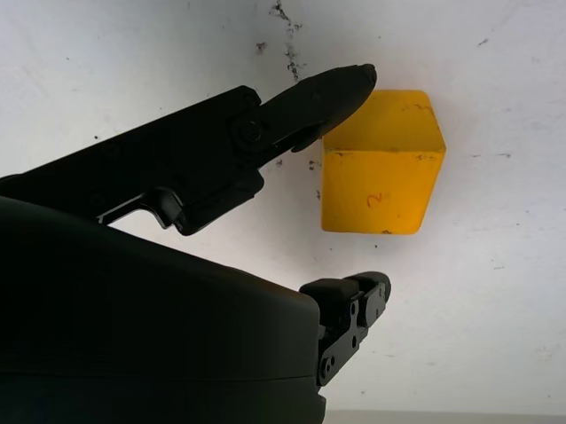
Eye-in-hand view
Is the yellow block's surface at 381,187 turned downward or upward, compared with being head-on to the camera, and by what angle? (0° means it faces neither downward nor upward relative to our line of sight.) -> Down by 40°
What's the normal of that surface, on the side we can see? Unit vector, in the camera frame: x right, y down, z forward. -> x=-0.09, y=0.69, z=-0.72
